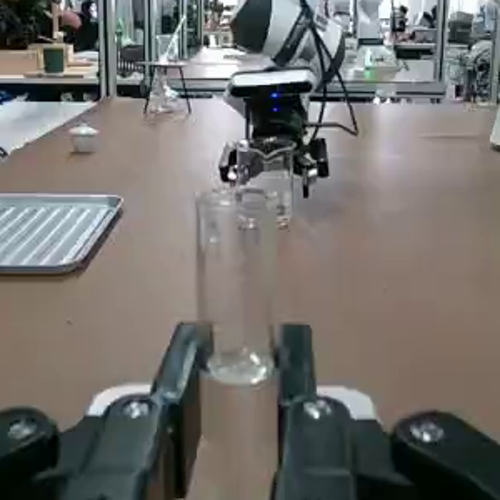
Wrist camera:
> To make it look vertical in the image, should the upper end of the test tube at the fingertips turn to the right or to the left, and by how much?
turn it 2° right
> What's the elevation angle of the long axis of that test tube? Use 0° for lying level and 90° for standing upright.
84°
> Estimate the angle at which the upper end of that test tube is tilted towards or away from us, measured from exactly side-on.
18° towards
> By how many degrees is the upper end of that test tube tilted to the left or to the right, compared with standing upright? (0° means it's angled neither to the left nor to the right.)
2° left
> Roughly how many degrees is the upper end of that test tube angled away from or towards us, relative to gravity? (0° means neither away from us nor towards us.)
6° away
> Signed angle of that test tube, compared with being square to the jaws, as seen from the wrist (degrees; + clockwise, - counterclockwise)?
-1
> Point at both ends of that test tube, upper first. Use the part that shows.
(231, 186) and (238, 385)
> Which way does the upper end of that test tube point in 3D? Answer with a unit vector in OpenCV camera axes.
[-0.03, -0.97, -0.25]
